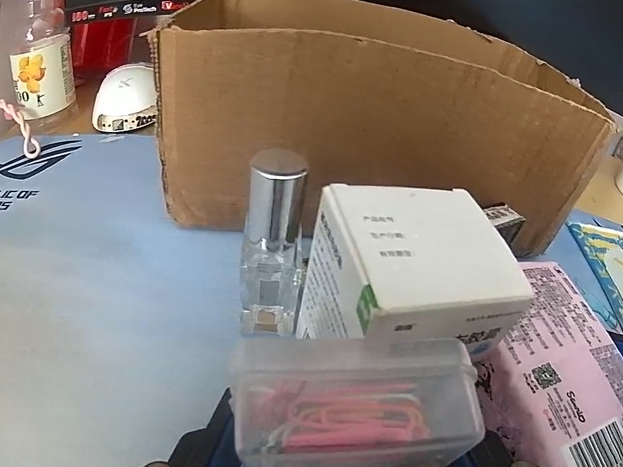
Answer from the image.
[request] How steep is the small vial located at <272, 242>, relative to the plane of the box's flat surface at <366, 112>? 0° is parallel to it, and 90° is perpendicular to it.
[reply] 10 deg
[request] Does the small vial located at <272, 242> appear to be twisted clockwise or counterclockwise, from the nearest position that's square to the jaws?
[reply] clockwise
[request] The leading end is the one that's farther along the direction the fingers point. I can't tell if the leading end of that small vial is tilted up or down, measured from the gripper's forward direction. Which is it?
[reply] down
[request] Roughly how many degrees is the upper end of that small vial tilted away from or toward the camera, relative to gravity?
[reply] 7 deg away
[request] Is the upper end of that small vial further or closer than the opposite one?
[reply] closer
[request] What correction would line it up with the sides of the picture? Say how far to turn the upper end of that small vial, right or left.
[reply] turn it 5 deg left
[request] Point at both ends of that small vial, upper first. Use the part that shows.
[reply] <281, 149> and <265, 336>
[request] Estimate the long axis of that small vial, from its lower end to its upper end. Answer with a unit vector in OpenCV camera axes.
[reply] (0.13, -0.83, -0.55)
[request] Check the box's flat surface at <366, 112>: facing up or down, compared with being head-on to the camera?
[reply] down
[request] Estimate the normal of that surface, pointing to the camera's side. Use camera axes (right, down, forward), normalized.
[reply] (0.01, 0.70, -0.72)
